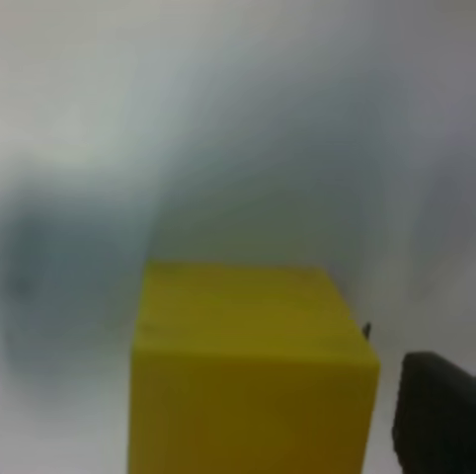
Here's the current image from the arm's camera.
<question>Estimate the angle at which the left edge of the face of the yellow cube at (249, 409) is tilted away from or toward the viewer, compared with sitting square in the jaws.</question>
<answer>Away by 3°.</answer>
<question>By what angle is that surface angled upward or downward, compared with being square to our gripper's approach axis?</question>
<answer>Up by 7°.</answer>
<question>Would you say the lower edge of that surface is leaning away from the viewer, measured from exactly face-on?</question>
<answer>Yep.</answer>
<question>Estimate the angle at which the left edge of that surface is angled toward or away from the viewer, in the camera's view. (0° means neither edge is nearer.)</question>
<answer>Toward by 7°.</answer>
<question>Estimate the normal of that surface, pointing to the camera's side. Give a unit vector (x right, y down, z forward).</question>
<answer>[0.10, 0.26, -0.96]</answer>
